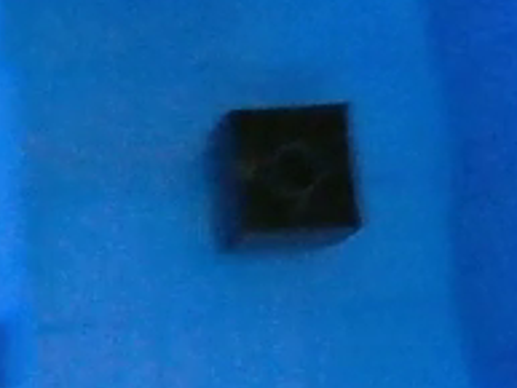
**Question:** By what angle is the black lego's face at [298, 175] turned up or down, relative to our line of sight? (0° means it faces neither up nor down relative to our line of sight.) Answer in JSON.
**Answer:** {"direction": "up", "degrees": 18}

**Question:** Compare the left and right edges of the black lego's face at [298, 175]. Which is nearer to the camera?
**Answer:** Left.

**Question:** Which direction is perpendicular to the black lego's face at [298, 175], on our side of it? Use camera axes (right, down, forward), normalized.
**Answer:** [0.18, -0.30, -0.94]

